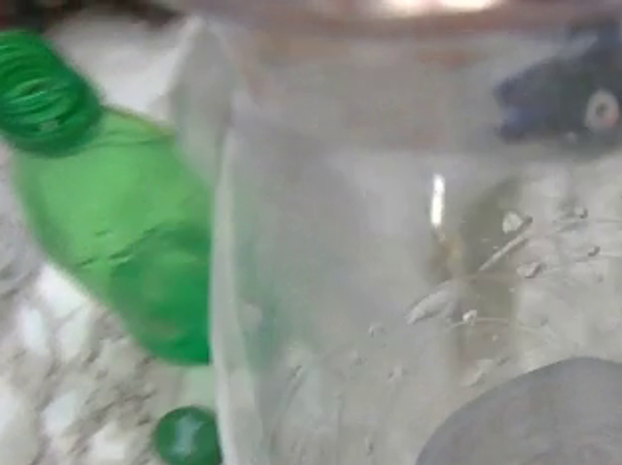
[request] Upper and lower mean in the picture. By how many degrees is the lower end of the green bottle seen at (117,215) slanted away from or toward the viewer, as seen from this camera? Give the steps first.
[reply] Ends: lower (195,366); upper (16,28)
Axis, upper to lower (right, down, forward): (0.14, 0.72, 0.68)
Result: 41 degrees away from the viewer.
